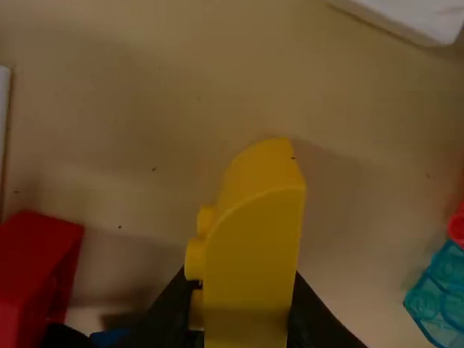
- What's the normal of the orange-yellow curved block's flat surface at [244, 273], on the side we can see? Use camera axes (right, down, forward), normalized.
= x=0.01, y=0.37, z=-0.93
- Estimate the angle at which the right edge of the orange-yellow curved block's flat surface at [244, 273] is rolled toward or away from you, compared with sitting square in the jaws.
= Away from me by 1 deg
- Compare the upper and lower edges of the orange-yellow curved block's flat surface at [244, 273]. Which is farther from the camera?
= The lower edge
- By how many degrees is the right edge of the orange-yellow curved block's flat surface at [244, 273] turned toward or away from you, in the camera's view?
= Away from me by 3 deg
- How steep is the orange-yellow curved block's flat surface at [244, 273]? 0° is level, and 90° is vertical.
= 2 deg
